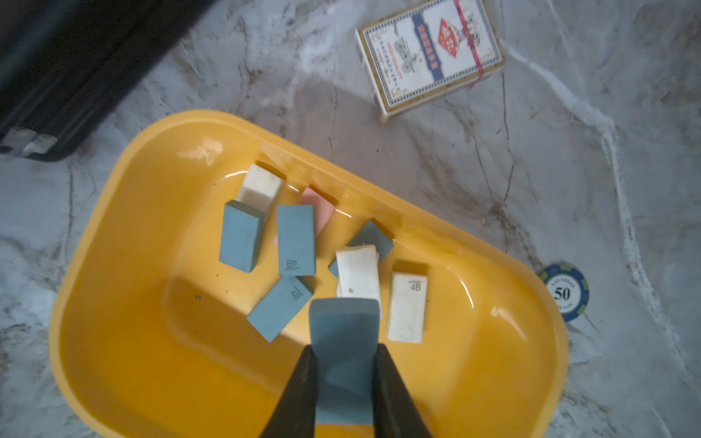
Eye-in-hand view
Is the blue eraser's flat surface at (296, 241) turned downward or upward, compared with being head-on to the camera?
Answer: Downward.
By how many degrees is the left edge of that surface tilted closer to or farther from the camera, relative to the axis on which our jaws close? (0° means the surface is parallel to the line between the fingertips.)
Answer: Farther from the camera by 1°.
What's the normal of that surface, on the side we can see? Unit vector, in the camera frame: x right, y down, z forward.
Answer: [0.00, 0.07, -1.00]
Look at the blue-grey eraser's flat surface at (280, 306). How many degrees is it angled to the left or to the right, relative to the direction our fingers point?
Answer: To the left by 2°.
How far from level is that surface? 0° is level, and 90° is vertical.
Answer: 2°.
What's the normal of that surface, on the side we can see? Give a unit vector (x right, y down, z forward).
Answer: [-0.02, 0.02, -1.00]
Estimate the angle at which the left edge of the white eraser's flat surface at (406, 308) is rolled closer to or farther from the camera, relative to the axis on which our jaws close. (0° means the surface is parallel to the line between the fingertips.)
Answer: Farther from the camera by 2°.
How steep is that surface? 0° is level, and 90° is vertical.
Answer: 3°.
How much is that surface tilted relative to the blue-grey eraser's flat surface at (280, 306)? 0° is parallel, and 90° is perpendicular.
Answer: 2°.
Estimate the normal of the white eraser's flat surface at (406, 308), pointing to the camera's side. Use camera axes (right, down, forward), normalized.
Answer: [-0.02, -0.02, -1.00]
